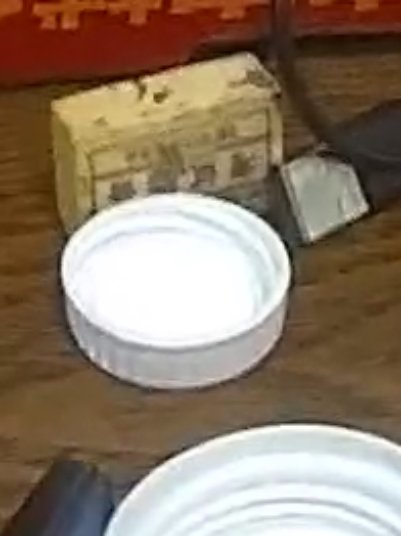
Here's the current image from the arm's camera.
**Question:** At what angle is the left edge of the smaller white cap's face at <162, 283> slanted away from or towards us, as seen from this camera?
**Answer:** towards by 2°

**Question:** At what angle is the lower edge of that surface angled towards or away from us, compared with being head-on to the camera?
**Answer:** towards by 43°

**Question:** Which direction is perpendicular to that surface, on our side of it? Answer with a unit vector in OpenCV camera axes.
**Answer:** [0.05, -0.69, -0.72]

